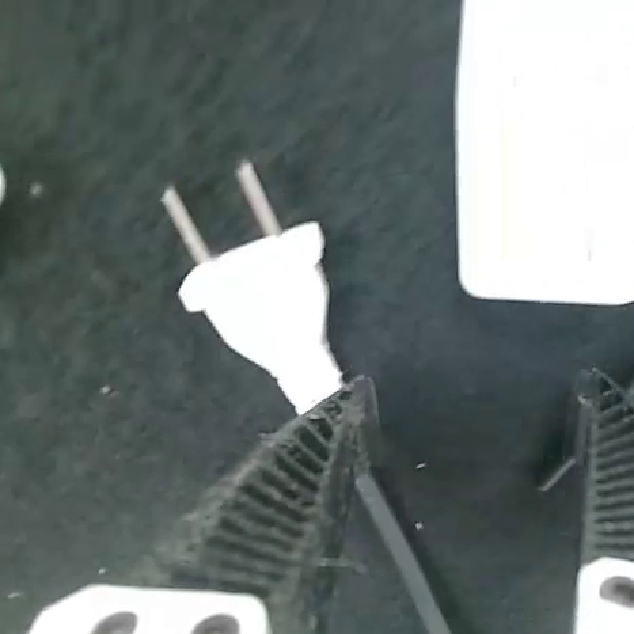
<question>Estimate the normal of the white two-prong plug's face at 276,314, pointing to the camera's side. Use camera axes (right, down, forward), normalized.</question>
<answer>x=-0.02, y=0.35, z=-0.94</answer>
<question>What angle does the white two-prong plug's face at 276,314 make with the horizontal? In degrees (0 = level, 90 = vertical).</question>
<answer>3°</answer>
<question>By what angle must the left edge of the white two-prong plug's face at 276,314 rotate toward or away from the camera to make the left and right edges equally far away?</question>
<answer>Turn it toward the camera by 5°</answer>
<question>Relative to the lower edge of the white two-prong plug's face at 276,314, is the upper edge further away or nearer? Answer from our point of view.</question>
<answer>Nearer</answer>
